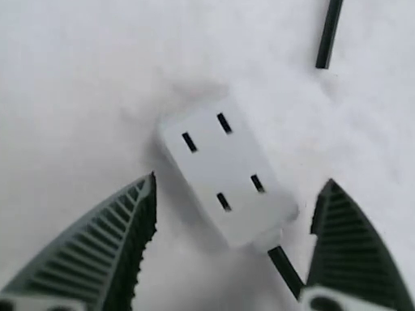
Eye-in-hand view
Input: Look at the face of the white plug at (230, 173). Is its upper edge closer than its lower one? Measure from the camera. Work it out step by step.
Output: Normal (right, down, forward): x=0.11, y=0.31, z=-0.94
Result: Yes.
